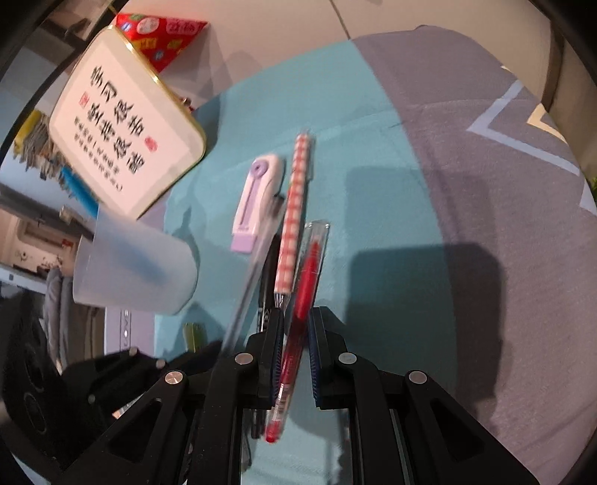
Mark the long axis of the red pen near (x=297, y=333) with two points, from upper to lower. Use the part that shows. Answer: (x=318, y=220) and (x=273, y=443)
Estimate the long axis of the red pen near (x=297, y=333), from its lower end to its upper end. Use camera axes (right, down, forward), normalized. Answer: x=0.19, y=-0.95, z=0.23
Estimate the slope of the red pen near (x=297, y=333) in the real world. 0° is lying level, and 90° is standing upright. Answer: 1°
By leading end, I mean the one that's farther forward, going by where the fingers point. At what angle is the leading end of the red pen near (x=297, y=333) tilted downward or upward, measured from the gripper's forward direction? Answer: 65° upward
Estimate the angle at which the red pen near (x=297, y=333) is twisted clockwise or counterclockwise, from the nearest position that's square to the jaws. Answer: 12° clockwise
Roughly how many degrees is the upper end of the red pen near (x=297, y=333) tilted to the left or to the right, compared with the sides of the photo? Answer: 12° to the right
